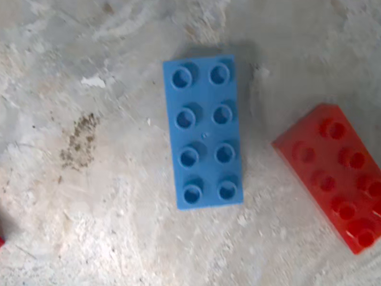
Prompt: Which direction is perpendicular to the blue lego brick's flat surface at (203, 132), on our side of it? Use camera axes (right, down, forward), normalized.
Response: x=0.05, y=0.12, z=-0.99

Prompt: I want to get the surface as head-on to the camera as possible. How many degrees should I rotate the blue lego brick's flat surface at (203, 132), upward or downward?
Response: turn it up by 5 degrees

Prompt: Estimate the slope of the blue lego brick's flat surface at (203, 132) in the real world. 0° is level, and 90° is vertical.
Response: 2 degrees

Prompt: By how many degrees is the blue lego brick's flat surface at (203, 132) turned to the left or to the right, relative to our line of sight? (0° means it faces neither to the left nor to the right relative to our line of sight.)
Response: right by 5 degrees

